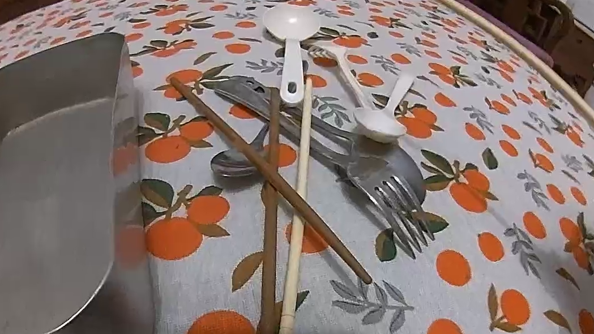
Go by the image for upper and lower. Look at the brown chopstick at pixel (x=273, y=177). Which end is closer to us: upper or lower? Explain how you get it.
Ends: upper (x=170, y=77); lower (x=371, y=282)
Axis, lower to upper (right, down, forward): x=-0.60, y=-0.57, z=0.56
Result: the lower end
